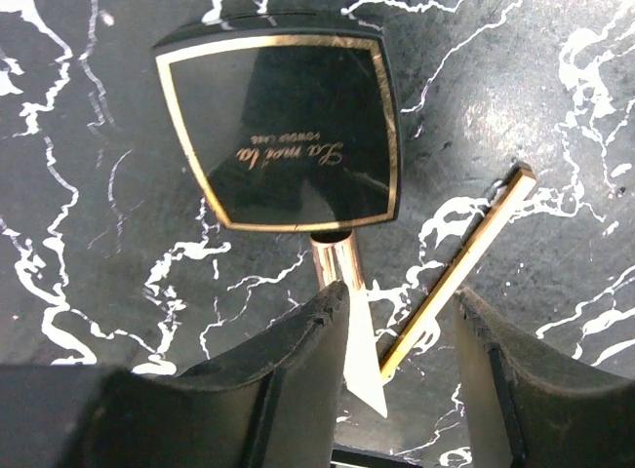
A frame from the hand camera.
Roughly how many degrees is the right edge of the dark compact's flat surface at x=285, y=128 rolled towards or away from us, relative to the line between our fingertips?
away by 2°

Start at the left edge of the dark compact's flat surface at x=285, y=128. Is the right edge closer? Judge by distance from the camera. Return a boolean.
true

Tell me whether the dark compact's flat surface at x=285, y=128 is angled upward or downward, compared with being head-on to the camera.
down

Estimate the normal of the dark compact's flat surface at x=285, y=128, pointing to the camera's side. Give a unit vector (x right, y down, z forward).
[-0.13, 0.62, -0.77]

